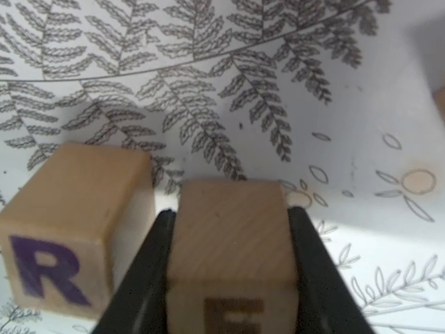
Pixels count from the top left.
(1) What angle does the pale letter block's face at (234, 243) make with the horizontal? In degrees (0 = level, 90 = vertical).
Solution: 87 degrees
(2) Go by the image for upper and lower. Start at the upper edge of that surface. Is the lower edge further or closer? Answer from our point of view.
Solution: closer
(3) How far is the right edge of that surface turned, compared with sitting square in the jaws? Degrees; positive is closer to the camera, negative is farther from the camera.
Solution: -1
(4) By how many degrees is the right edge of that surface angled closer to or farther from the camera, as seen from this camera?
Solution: 3 degrees farther from the camera
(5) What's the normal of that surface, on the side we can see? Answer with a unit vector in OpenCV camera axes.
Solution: x=0.02, y=-0.79, z=-0.61
